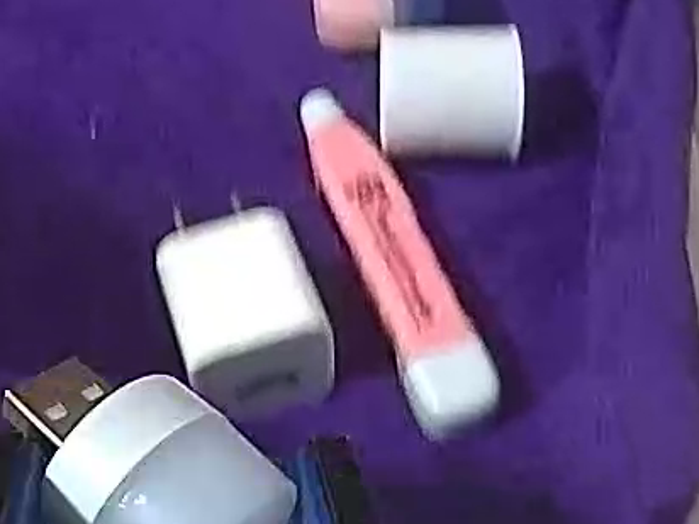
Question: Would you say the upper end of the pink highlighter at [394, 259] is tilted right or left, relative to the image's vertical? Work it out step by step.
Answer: Ends: upper [314, 94]; lower [472, 425]
Result: Left.

